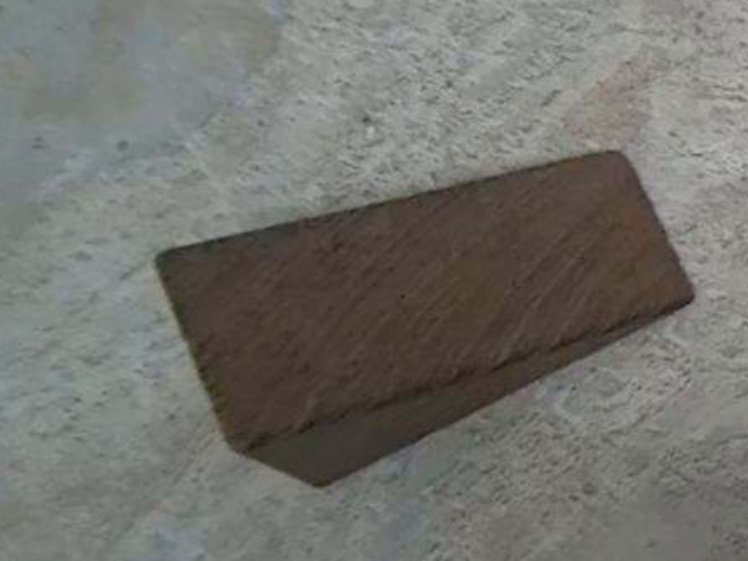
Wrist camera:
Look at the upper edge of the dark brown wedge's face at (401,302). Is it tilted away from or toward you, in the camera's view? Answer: Away
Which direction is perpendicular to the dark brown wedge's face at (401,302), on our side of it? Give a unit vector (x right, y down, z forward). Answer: x=0.04, y=-0.47, z=-0.88
